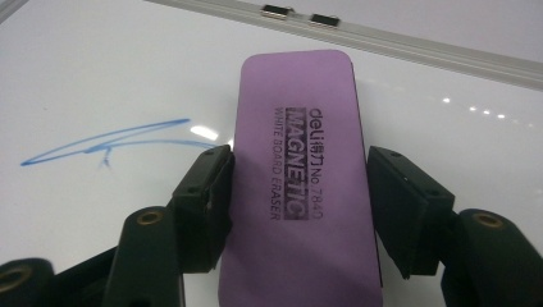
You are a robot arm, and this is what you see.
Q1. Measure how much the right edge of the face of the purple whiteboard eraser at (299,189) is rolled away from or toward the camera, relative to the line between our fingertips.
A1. toward by 8 degrees

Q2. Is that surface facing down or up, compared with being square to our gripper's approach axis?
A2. up

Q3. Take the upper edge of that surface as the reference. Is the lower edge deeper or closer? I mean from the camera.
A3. closer

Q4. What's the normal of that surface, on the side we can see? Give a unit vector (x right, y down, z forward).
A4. (-0.13, -0.41, -0.90)

